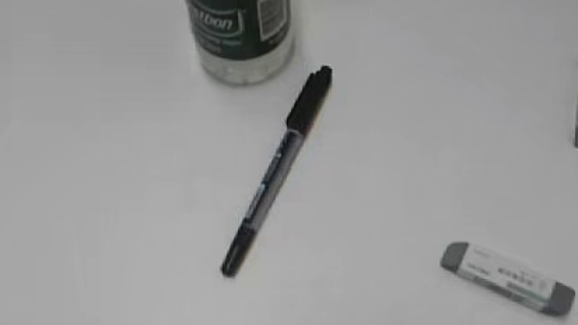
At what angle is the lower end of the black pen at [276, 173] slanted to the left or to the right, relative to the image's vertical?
Left by 25°.

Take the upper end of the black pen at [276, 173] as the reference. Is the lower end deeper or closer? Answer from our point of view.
Closer.

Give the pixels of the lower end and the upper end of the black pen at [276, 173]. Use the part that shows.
[227, 276] and [327, 66]

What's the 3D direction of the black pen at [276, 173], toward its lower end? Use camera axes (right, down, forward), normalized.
[-0.38, 0.81, -0.45]

